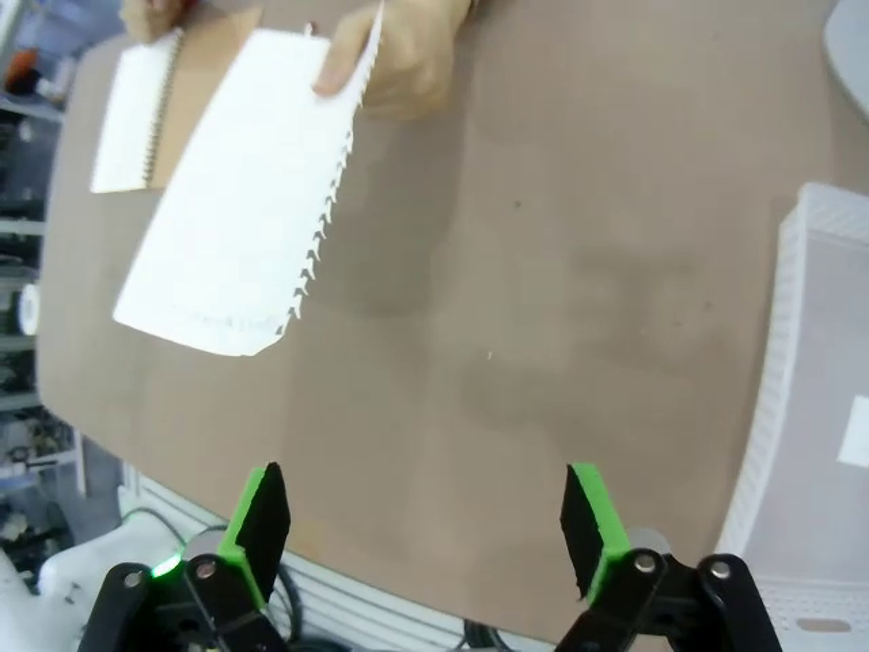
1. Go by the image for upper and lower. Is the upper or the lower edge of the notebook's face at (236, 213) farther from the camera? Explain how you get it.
Normal (right, down, forward): (-0.07, -0.30, -0.95)
Result: upper
